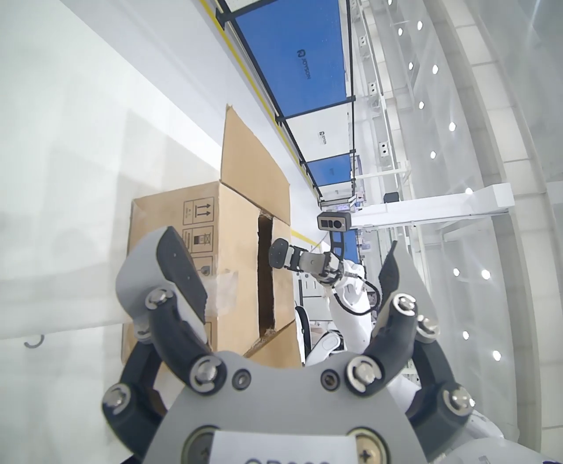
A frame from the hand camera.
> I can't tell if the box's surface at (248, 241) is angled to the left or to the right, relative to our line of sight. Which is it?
to the right
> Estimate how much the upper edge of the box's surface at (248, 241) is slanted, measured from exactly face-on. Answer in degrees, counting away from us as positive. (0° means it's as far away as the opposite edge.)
8
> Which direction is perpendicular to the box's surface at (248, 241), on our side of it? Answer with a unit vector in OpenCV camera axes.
[0.94, -0.08, -0.34]
